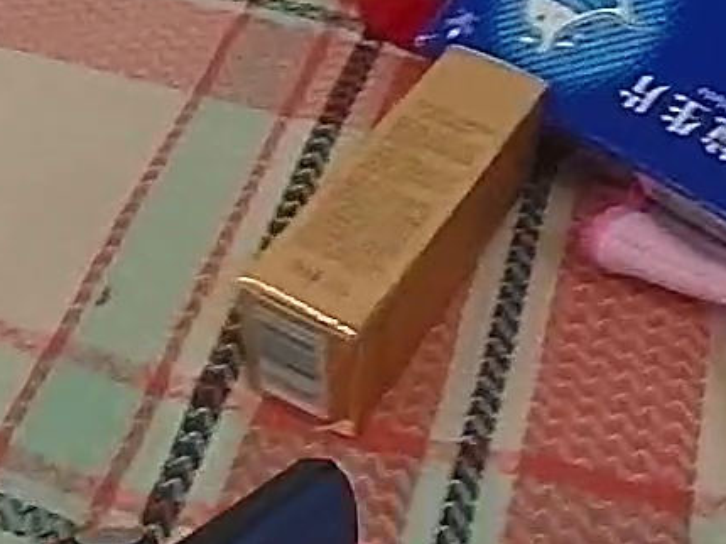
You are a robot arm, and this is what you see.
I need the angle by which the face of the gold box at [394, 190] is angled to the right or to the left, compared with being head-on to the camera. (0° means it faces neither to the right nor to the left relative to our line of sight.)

To the right by 6 deg.

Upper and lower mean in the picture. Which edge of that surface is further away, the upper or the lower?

The upper edge.

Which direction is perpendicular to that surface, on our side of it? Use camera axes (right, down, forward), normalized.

x=0.06, y=-0.66, z=-0.75

